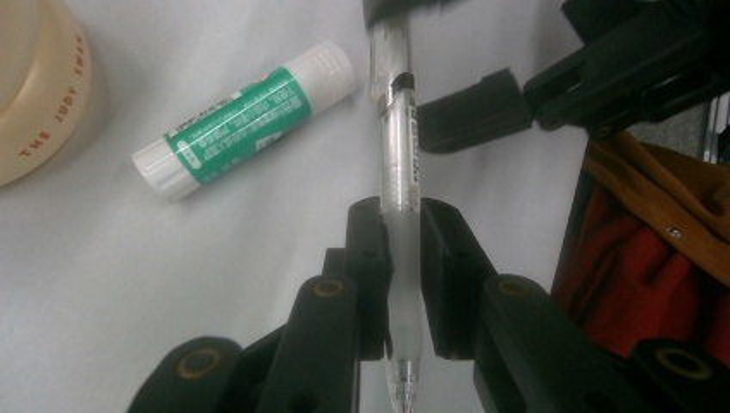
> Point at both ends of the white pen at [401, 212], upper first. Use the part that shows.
[393, 16] and [408, 412]
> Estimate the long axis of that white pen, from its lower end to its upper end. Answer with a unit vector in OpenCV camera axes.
[-0.02, -0.99, 0.13]
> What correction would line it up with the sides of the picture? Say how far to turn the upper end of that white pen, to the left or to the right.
turn it to the right by 2 degrees
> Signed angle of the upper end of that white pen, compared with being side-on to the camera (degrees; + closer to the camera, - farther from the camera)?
-8
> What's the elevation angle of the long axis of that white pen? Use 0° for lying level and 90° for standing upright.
2 degrees
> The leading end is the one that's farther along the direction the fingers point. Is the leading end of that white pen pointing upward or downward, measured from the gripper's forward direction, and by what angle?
upward by 65 degrees
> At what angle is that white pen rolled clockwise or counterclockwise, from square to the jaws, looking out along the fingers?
counterclockwise by 2 degrees
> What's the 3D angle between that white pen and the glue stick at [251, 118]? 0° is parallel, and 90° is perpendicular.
54 degrees
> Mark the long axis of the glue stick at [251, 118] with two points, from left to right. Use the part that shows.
[149, 184] and [347, 58]
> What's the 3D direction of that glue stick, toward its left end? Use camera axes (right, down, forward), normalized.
[-0.78, 0.59, -0.22]
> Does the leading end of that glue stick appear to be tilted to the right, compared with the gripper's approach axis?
yes
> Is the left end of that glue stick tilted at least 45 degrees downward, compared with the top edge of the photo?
no
